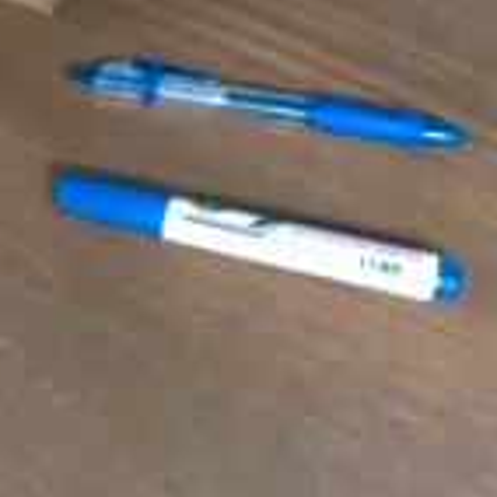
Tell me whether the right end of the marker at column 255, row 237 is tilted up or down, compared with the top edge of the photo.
Down
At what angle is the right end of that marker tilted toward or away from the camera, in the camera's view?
1° away
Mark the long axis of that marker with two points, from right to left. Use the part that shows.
column 462, row 286 and column 56, row 189
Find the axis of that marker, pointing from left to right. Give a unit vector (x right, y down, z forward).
x=0.97, y=0.23, z=0.02
